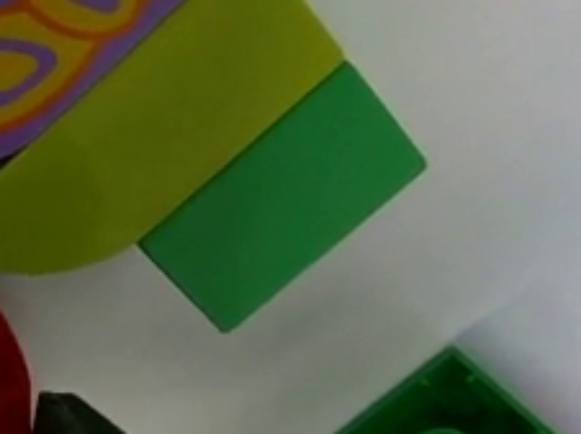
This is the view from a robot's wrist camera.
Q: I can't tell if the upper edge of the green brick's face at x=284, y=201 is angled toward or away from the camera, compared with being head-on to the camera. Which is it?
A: Toward
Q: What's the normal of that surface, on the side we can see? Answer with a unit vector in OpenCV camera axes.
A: (0.44, 0.42, -0.80)
